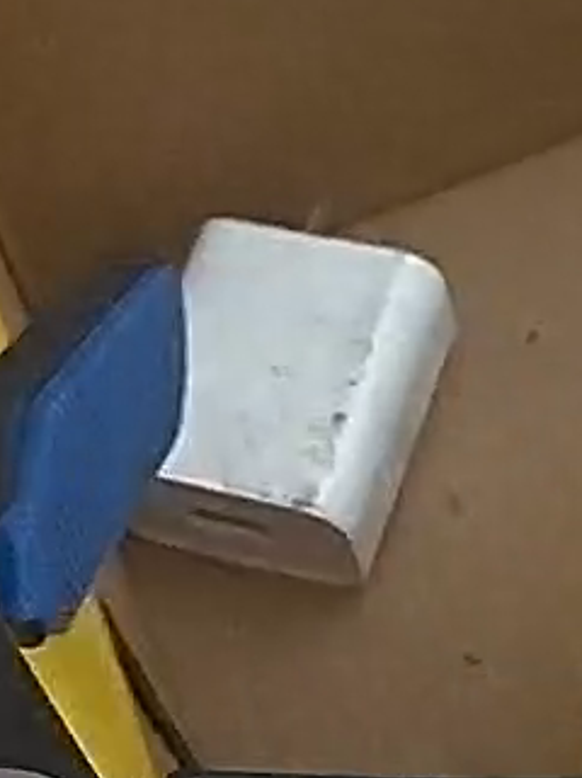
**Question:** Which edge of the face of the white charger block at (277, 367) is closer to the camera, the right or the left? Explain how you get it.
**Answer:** Normal (right, down, forward): [-0.19, -0.49, -0.85]
Result: Right

